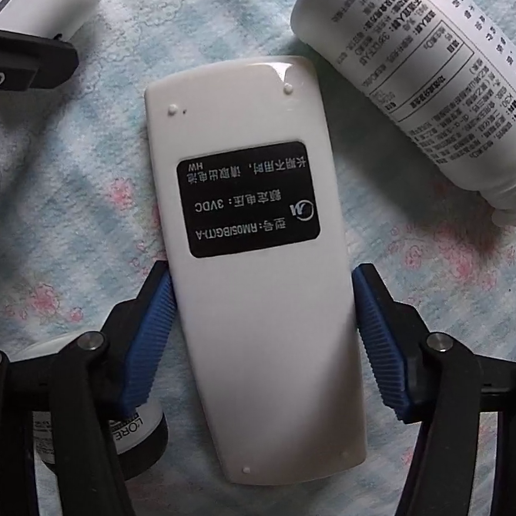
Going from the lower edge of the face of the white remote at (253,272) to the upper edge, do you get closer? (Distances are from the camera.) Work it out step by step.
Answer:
Normal (right, down, forward): (-0.04, 0.16, -0.99)
Result: yes
